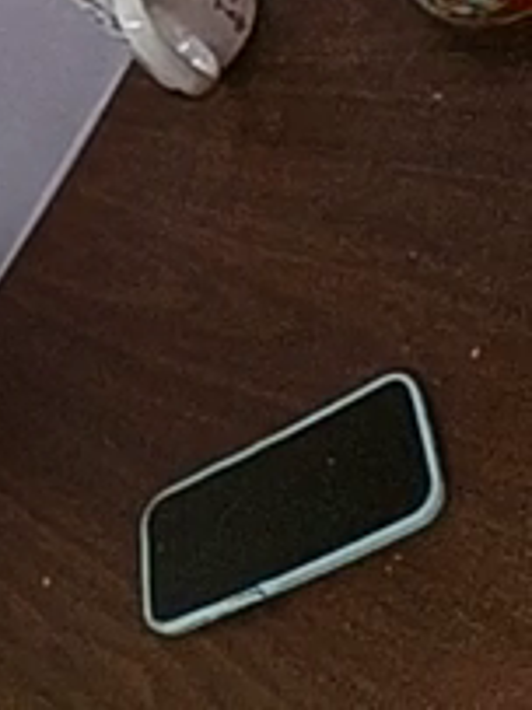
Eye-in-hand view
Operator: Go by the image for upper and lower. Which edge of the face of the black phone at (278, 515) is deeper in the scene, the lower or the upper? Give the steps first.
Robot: Normal (right, down, forward): [-0.50, -0.42, -0.76]
Result: Upper
